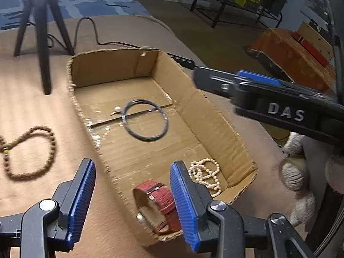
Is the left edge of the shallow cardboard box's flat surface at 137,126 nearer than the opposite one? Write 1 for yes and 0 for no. 1
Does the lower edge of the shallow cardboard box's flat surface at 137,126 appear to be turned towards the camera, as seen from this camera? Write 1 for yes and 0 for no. 1
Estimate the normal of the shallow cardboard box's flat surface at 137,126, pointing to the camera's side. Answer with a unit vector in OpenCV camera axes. x=0.36, y=-0.58, z=-0.73
